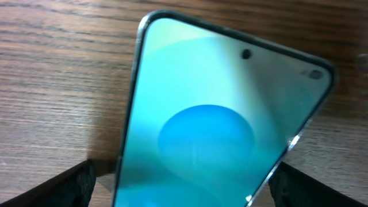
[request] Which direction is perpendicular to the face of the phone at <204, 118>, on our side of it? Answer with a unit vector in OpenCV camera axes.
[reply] (-0.03, 0.38, -0.93)
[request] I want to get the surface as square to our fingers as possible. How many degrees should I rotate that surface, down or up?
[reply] turn it down by 4°
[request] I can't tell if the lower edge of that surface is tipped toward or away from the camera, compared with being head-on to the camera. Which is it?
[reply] away from the camera
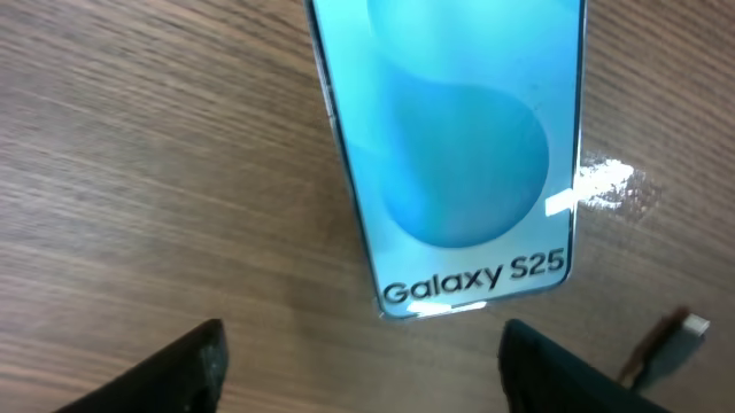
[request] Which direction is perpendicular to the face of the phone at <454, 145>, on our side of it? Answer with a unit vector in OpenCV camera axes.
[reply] (0.09, 0.41, -0.91)
